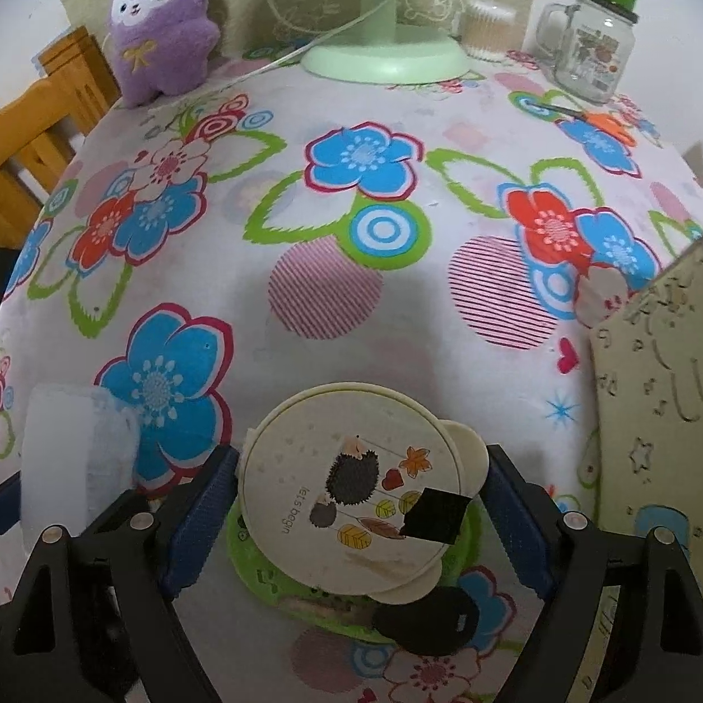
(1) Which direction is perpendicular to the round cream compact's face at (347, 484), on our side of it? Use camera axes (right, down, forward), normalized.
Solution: x=-0.07, y=-0.17, z=-0.98
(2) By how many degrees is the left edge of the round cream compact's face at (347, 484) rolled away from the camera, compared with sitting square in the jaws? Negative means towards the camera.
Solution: 3
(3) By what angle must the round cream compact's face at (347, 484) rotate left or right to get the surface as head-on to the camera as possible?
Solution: turn it right by 5 degrees
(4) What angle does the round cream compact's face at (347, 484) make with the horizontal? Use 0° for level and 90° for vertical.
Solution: 11 degrees
